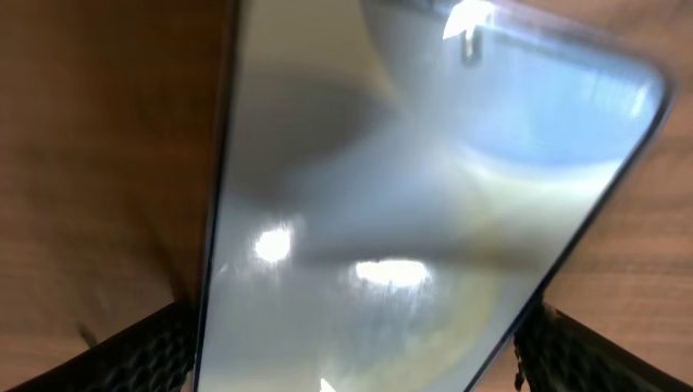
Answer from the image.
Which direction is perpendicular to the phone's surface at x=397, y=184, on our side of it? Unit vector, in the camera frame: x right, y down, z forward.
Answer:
x=0.00, y=0.45, z=-0.89
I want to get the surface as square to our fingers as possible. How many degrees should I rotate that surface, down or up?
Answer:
Turn it up by 1°.
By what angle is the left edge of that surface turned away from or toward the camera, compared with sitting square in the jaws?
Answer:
0°.
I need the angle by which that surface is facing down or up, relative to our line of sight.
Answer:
Down by 25°.
